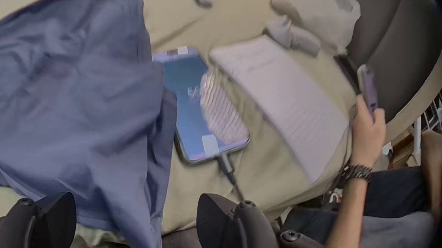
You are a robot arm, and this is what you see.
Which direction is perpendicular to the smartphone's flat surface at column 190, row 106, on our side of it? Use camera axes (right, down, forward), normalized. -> (0.30, -0.49, -0.82)
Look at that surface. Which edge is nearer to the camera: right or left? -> the left edge
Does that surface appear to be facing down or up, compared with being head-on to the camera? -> up
